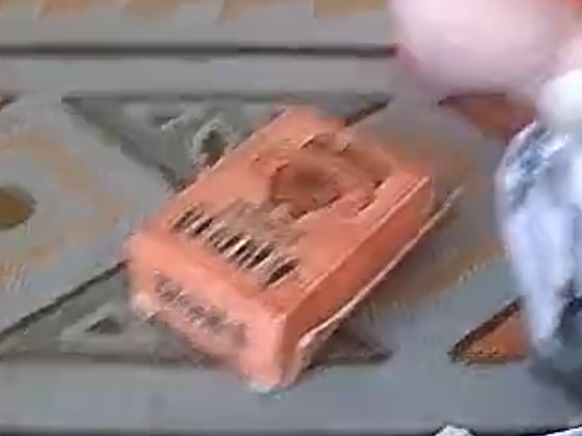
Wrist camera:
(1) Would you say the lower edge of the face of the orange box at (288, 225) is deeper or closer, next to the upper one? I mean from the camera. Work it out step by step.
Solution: Normal (right, down, forward): x=-0.02, y=-0.72, z=-0.69
Result: Closer.
